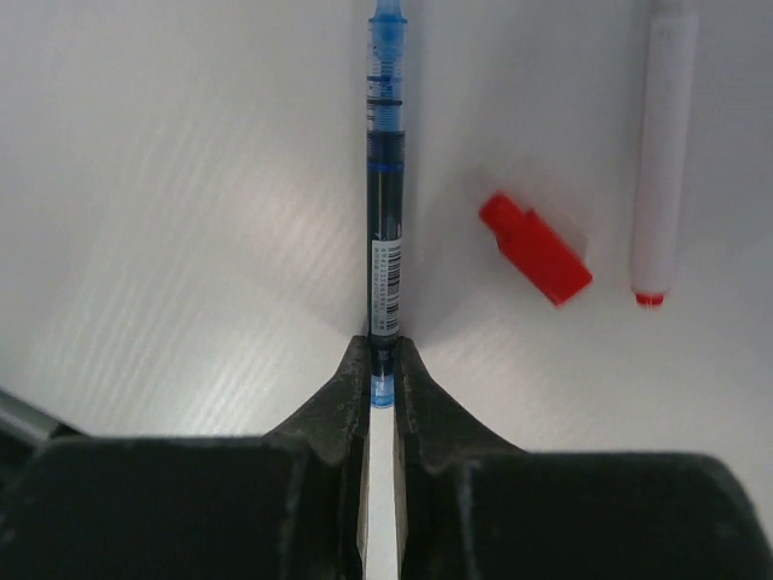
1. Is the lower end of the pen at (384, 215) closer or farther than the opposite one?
Farther
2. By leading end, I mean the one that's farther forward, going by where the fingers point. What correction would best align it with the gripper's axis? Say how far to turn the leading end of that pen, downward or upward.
Turn it down by 64 deg
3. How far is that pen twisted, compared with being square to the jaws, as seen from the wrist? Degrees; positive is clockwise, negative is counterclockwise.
1
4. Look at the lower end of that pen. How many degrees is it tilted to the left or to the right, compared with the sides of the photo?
Left by 1 deg
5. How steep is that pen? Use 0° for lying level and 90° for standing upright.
2 deg
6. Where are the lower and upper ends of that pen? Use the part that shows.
(382, 406) and (386, 0)
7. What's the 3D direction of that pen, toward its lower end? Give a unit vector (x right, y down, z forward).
(-0.01, 0.91, 0.42)
